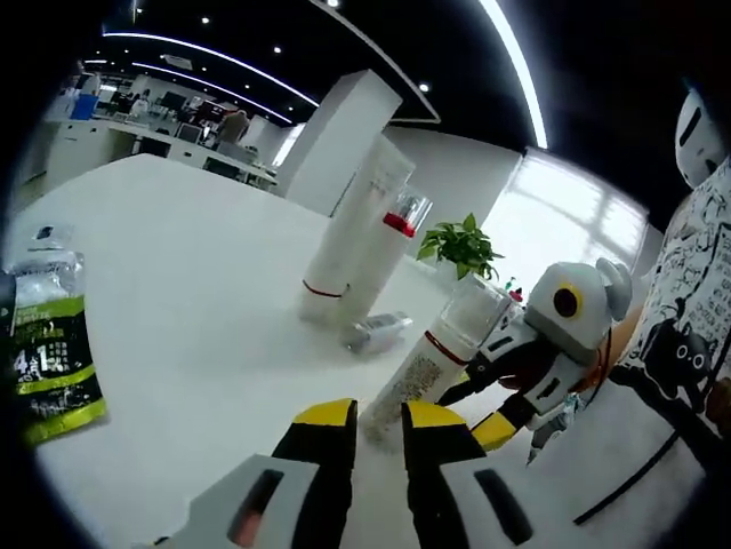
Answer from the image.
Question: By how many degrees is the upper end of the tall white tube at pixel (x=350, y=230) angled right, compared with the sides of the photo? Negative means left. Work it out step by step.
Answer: Ends: upper (x=397, y=143); lower (x=308, y=321)
Result: 27

